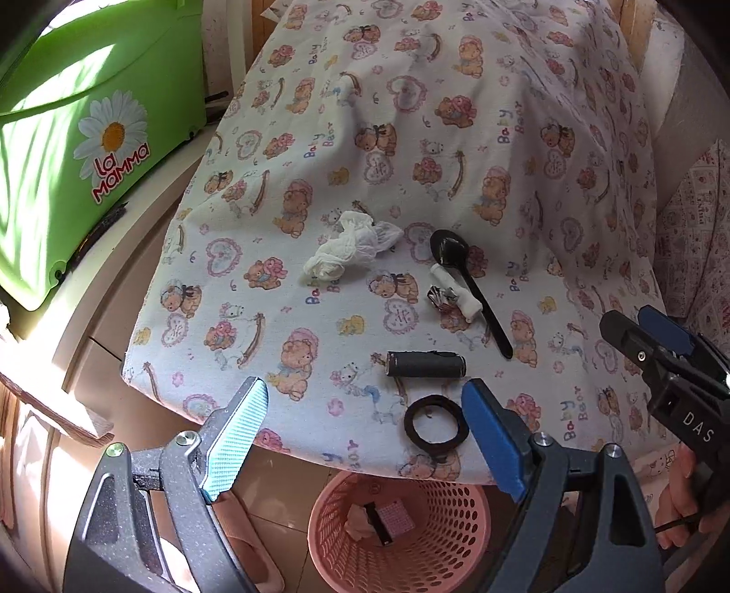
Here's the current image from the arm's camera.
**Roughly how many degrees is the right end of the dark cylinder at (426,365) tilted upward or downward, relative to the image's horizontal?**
0°.

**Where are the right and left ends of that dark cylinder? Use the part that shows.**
(466,365) and (386,365)

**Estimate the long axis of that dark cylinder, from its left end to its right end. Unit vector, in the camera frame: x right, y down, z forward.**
[1.00, 0.03, 0.01]

